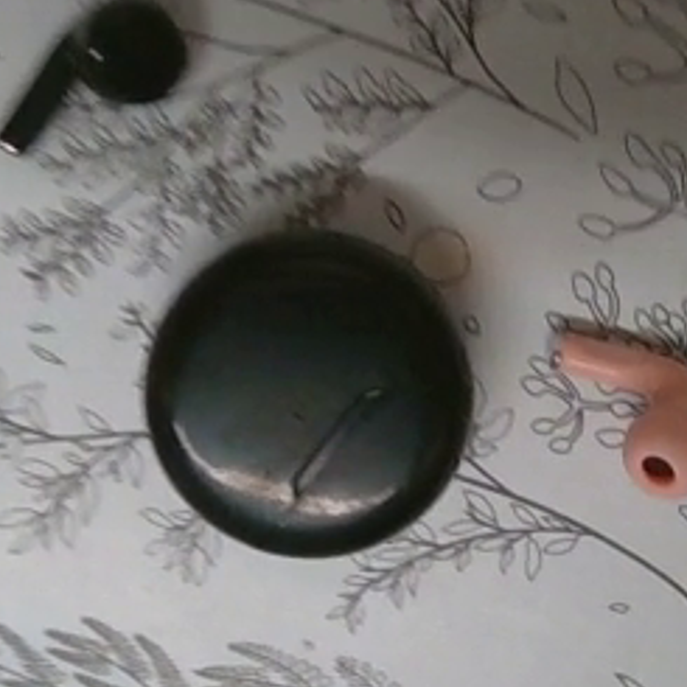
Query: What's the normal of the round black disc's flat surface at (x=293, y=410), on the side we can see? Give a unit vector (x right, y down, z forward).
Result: (-0.04, 0.14, -0.99)
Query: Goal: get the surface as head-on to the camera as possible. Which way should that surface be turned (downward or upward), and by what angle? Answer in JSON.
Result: {"turn": "up", "degrees": 11}
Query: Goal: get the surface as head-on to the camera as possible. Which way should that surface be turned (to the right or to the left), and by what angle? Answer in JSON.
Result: {"turn": "right", "degrees": 5}
